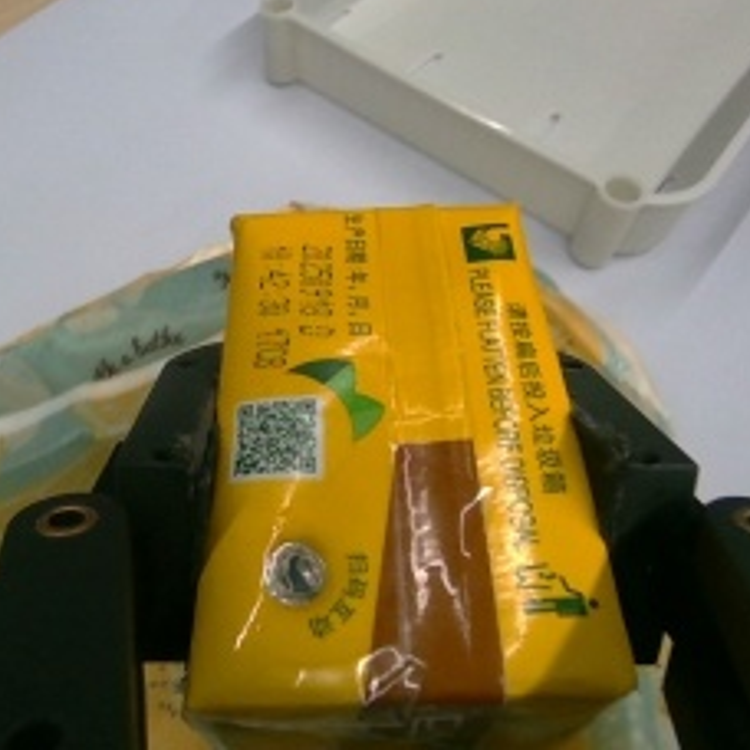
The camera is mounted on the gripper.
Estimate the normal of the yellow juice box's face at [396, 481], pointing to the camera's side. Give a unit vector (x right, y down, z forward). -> (0.09, -0.54, -0.84)
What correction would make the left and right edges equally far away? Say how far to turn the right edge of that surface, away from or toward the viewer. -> Turn it toward the viewer by 7 deg.
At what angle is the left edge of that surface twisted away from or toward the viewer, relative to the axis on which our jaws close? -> 0 deg.
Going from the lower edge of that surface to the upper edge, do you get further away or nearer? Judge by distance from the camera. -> Further away.
